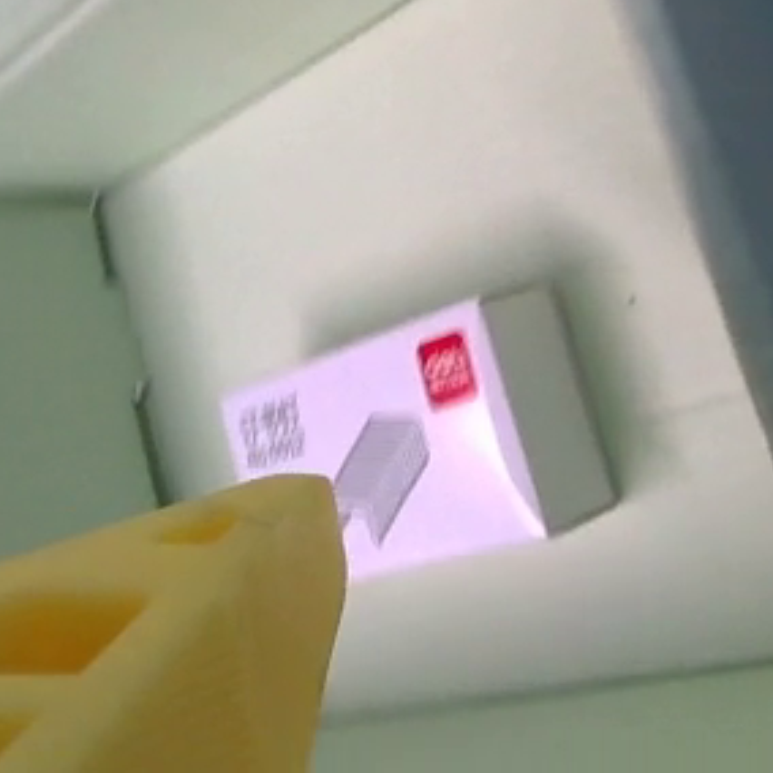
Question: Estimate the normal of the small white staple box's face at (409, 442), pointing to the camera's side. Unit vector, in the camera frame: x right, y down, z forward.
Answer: x=-0.71, y=0.15, z=-0.69

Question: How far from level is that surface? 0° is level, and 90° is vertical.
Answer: 2°.

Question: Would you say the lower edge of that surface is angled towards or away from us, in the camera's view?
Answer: Away.

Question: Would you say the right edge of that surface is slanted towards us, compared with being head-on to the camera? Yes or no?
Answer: Yes.

